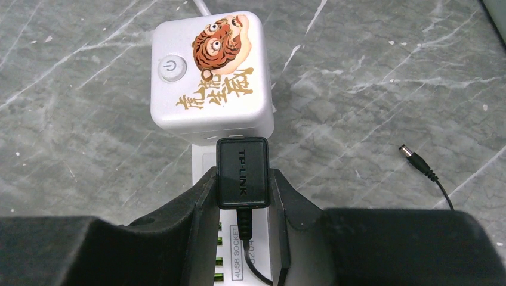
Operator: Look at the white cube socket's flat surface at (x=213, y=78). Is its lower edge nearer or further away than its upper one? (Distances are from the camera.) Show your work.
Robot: Normal (right, down, forward): (-0.11, -0.16, -0.98)
Result: Nearer
